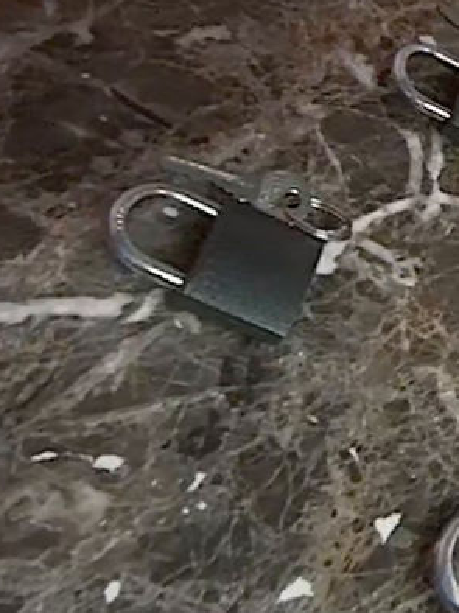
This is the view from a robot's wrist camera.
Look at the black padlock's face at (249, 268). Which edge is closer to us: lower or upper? Lower.
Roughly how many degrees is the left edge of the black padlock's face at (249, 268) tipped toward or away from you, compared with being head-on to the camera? Toward by 20 degrees.
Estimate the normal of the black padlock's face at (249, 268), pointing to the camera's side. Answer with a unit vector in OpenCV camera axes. x=0.31, y=-0.33, z=-0.89
